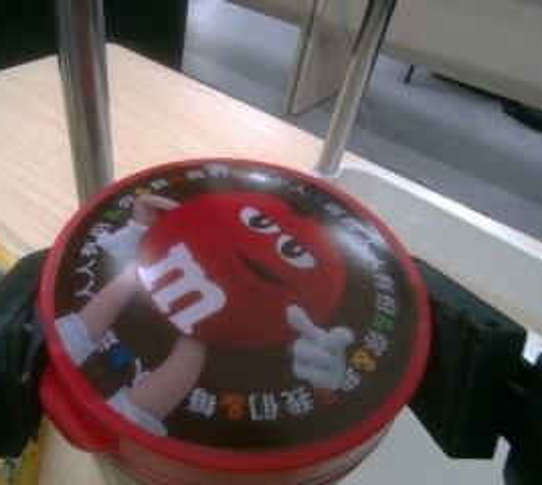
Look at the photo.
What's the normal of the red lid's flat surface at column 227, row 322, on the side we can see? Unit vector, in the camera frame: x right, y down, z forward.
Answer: (0.19, -0.66, -0.73)
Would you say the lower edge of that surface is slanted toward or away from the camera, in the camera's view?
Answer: toward the camera
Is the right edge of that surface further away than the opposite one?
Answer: yes
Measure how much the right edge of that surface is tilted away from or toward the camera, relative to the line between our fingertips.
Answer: 1° away from the camera
